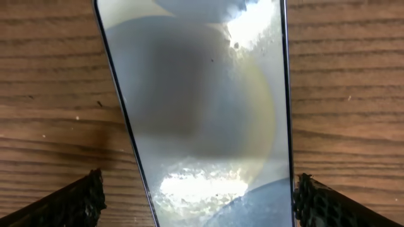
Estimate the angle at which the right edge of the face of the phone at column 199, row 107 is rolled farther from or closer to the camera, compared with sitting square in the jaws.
farther by 1 deg
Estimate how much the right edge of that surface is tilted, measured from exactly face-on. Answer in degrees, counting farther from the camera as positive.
0
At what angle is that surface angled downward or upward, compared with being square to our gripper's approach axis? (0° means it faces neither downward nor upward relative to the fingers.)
up by 12 deg
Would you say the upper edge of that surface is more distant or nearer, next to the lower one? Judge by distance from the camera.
nearer
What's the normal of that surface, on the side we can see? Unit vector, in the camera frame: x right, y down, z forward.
x=0.02, y=0.25, z=-0.97
